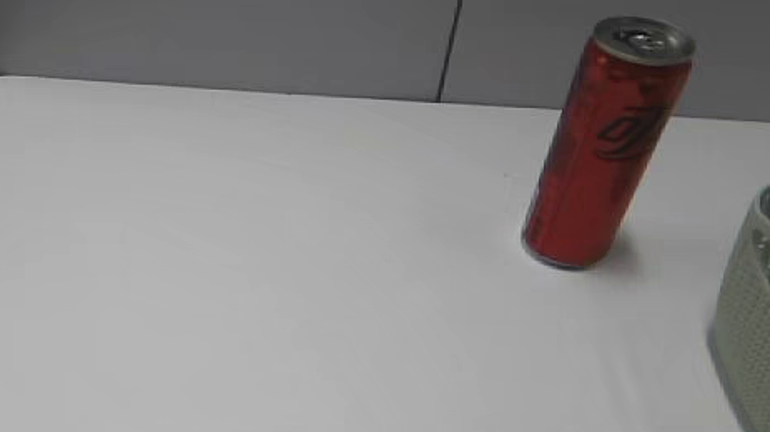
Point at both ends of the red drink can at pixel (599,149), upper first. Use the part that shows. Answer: (646,19) and (556,266)
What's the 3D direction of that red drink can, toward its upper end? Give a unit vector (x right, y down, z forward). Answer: [0.09, -0.77, -0.63]
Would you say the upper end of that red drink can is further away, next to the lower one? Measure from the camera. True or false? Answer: False.
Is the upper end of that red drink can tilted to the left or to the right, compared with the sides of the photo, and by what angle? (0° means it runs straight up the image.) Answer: 20° right.
